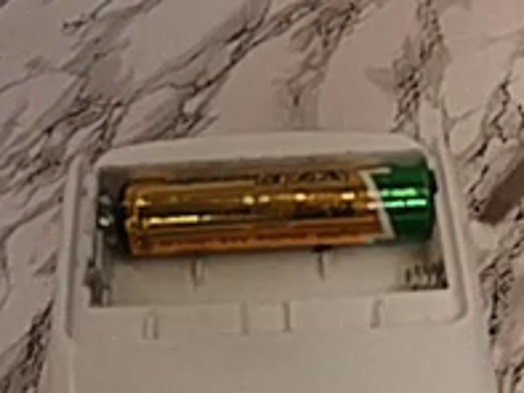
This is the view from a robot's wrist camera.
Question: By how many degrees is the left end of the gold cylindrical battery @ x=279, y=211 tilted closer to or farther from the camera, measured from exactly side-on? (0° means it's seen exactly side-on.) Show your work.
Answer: Ends: left x=122, y=222; right x=436, y=200
Axis, right to left (right, down, forward): x=-1.00, y=0.07, z=0.01
Result: 0°

